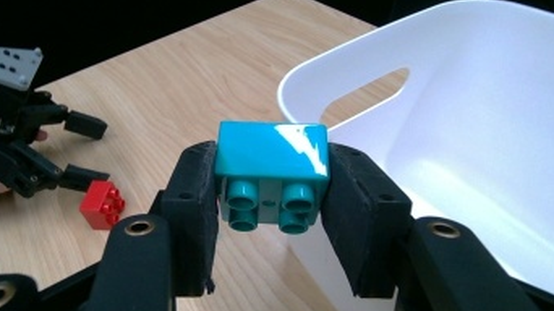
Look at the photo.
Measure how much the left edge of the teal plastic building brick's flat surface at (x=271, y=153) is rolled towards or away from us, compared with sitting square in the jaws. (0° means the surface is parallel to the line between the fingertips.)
0°
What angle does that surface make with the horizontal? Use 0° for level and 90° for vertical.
13°
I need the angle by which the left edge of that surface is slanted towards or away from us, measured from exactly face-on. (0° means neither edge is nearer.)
towards by 6°
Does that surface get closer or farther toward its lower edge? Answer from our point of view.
closer
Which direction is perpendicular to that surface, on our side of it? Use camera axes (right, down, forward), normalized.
[0.10, -0.55, -0.83]
